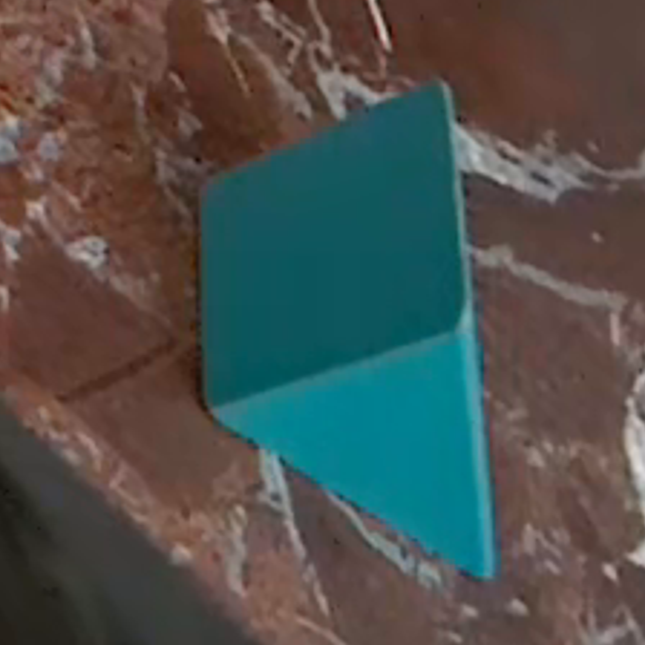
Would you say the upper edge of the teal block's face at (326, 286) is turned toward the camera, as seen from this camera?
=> no
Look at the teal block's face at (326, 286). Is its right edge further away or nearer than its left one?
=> nearer
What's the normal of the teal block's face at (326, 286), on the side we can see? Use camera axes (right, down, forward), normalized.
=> x=-0.67, y=-0.39, z=-0.63
